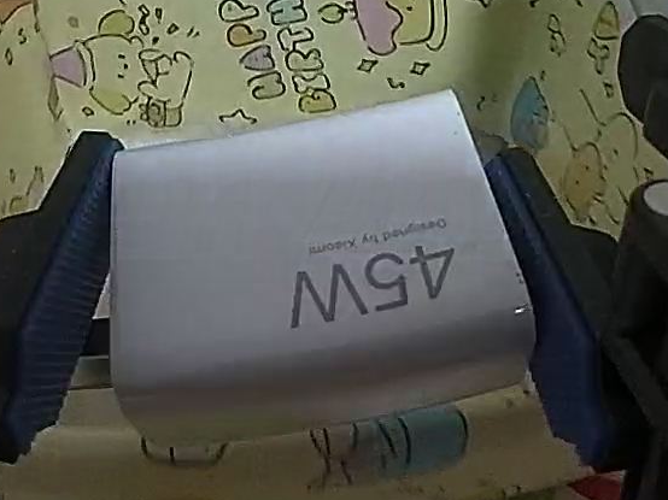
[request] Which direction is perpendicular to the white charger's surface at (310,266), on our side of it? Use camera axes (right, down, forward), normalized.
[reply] (-0.08, -0.45, -0.89)
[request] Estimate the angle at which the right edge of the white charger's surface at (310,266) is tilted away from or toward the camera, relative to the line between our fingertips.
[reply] 7° toward the camera
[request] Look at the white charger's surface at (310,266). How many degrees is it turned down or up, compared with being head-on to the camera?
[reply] 25° up
